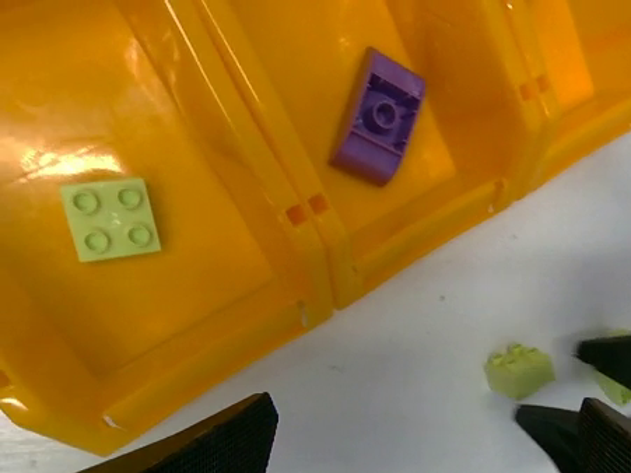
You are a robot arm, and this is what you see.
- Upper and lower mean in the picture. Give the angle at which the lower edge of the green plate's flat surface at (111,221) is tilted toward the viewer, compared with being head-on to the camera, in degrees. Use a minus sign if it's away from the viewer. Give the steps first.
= Normal (right, down, forward): (0.23, 0.08, -0.97)
Result: -4
